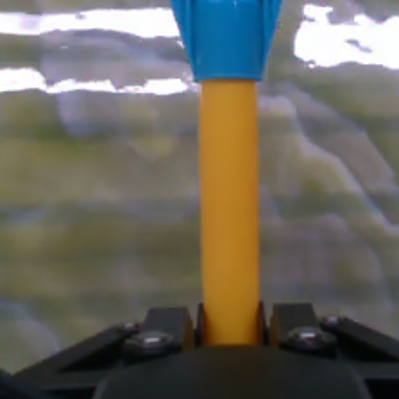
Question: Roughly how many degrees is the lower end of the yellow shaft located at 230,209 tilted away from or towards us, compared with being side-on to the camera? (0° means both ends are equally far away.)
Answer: away by 4°

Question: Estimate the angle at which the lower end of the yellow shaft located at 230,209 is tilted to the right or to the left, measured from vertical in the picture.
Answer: right by 2°

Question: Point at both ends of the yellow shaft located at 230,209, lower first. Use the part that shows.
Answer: 234,344 and 227,81

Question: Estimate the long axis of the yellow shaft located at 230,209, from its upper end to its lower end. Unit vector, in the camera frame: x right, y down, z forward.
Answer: x=0.03, y=1.00, z=0.05

